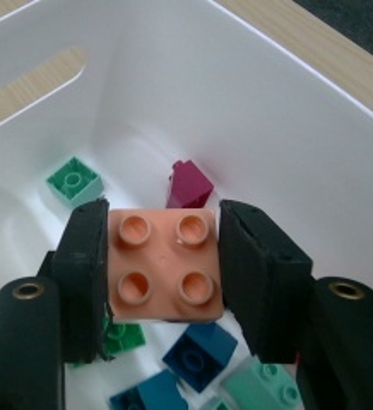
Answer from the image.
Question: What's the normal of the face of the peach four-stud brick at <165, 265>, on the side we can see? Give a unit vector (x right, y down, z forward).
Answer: [0.16, -0.37, -0.91]

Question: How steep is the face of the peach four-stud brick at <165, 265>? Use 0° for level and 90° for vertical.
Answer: 4 degrees.

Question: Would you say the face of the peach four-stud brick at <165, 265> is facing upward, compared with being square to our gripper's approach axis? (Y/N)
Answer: Y

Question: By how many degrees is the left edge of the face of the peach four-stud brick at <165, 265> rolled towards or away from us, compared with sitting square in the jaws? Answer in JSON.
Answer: {"direction": "towards", "degrees": 1}

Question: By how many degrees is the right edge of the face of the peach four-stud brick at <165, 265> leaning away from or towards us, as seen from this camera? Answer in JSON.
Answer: {"direction": "away", "degrees": 6}

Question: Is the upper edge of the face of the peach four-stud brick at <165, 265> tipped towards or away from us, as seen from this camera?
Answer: Away.

